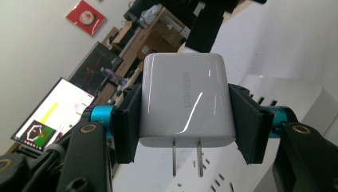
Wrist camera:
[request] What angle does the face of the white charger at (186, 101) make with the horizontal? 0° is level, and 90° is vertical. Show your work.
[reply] Normal (right, down, forward): [-0.02, -0.39, -0.92]
Up: [-0.77, -0.53, -0.35]
Result: 57°
